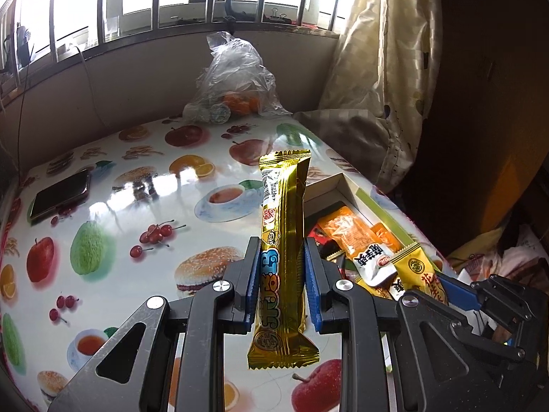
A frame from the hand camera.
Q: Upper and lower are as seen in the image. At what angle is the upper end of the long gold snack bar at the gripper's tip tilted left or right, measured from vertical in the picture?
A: 2° right.
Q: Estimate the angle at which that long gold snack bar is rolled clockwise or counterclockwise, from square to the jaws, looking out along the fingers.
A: 3° clockwise.
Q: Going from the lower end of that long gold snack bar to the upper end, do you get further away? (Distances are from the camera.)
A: Yes.
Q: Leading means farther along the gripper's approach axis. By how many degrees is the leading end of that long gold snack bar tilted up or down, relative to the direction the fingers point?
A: 46° up.
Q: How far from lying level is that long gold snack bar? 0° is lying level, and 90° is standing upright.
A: 17°.
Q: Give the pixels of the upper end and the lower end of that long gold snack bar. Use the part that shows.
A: (285, 149) and (278, 369)
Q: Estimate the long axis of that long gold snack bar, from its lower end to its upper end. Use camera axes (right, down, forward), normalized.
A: [0.04, -0.91, 0.40]
